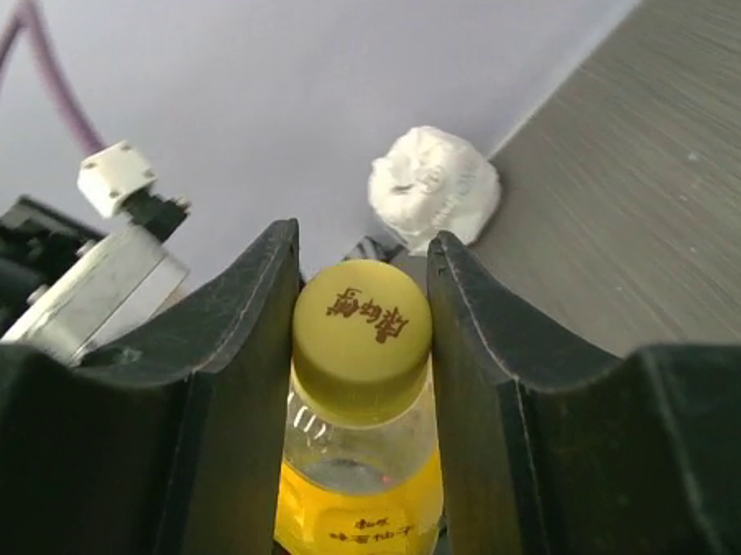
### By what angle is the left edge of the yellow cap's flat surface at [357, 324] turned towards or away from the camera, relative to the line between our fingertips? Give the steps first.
Normal (right, down, forward): [0.06, -0.47, -0.88]
Line between the fingertips: [1.00, 0.01, 0.00]
Result: towards the camera by 3 degrees

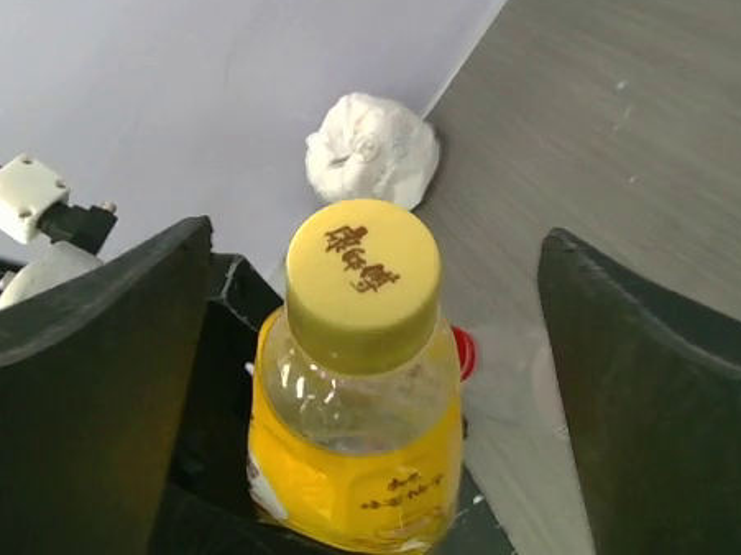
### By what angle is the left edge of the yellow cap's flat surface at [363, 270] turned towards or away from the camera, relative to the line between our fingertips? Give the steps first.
Normal (right, down, forward): [0.05, -0.36, -0.93]
Line between the fingertips: [1.00, 0.01, -0.02]
Result: towards the camera by 4 degrees

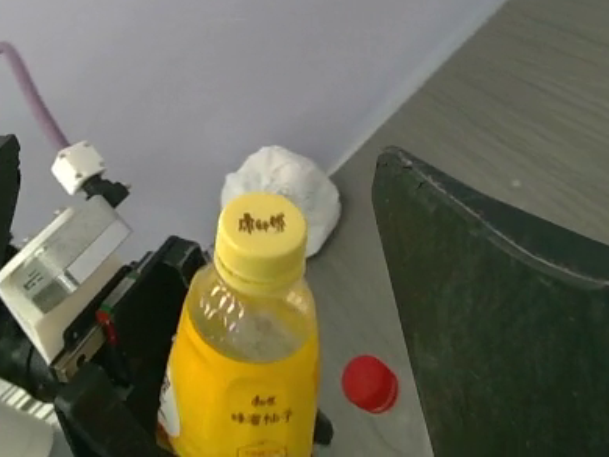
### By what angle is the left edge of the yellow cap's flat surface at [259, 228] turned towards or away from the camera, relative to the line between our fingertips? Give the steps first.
Normal (right, down, forward): [0.13, -0.54, -0.83]
Line between the fingertips: [0.99, -0.01, 0.16]
Result: 0 degrees

